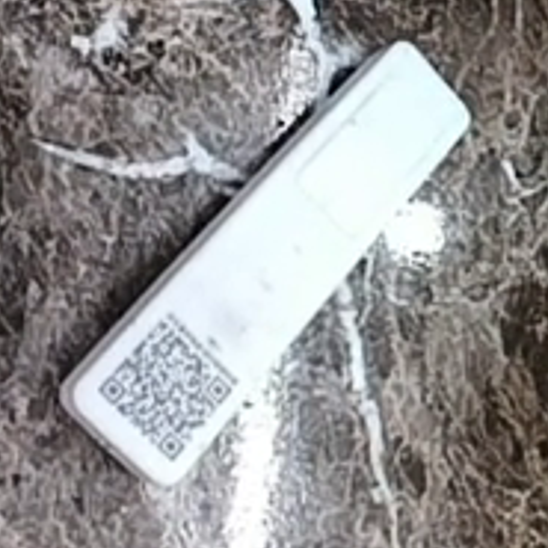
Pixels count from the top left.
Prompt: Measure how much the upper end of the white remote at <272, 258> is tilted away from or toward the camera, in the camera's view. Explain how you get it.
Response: Ends: upper <437, 68>; lower <111, 451>
Axis, lower to upper (right, down, forward): [0.61, -0.71, 0.35]
Result: 22 deg away.

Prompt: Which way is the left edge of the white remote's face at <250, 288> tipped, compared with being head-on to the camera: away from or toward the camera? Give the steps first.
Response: Normal (right, down, forward): [0.38, -0.12, -0.92]
Result: Toward.

